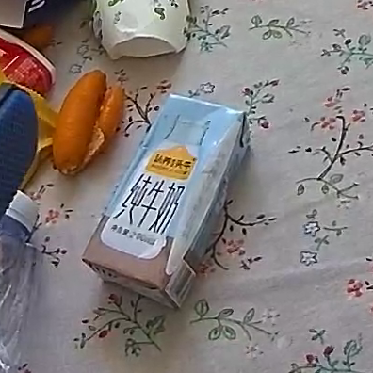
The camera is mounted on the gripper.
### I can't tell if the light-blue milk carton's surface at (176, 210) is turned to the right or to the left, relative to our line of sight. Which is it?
Left

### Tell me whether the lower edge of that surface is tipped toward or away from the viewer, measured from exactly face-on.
Toward

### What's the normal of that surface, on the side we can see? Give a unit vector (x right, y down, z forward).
(-0.23, -0.52, -0.82)

